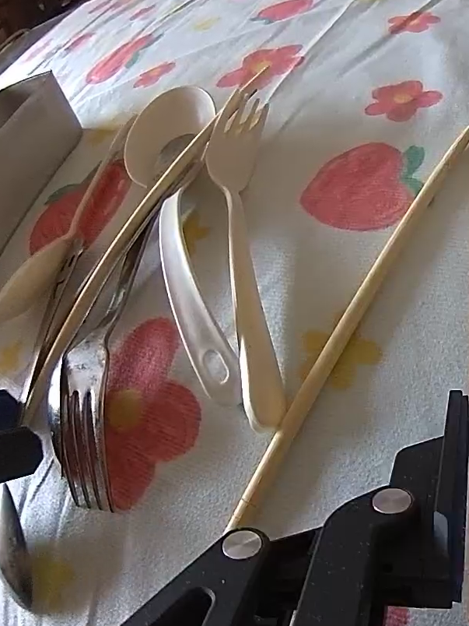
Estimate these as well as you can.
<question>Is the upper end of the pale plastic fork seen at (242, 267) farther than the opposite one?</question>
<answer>yes</answer>
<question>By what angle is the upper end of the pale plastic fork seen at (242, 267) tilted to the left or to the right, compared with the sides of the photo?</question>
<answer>7 deg left</answer>
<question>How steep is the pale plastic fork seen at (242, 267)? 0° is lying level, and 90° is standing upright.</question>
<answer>0 deg</answer>
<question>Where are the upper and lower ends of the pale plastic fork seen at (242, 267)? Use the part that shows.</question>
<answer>(230, 102) and (272, 431)</answer>
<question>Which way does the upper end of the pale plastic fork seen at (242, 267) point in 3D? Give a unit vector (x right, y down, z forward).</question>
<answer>[-0.11, -0.78, 0.62]</answer>
